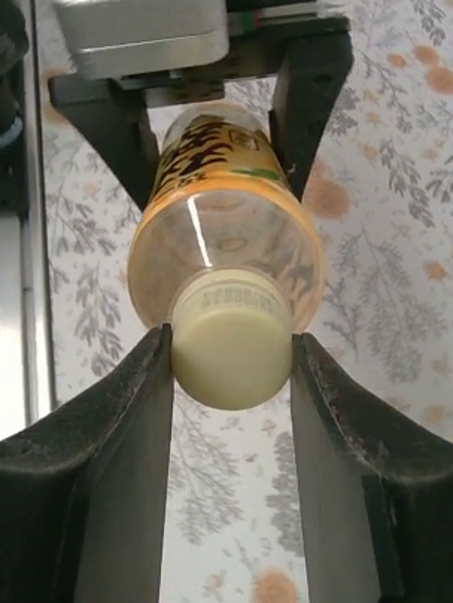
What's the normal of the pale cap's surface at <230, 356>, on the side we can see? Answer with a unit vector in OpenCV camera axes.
(0.02, 0.39, -0.92)
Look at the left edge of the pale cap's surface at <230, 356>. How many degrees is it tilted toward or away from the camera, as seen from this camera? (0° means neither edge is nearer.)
Toward the camera by 2 deg
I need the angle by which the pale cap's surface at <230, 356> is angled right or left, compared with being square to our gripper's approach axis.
Right by 3 deg
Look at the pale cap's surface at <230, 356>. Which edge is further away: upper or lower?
The lower edge
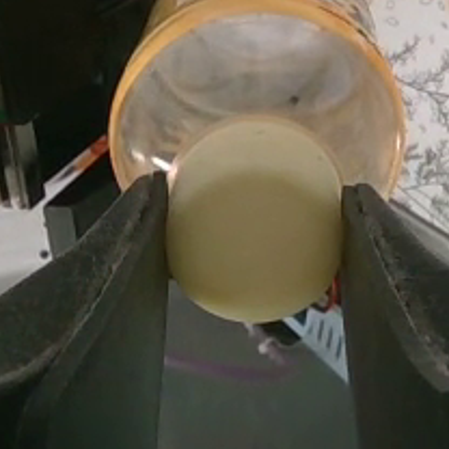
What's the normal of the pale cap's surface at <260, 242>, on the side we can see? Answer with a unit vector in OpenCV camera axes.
(-0.02, 0.36, -0.93)
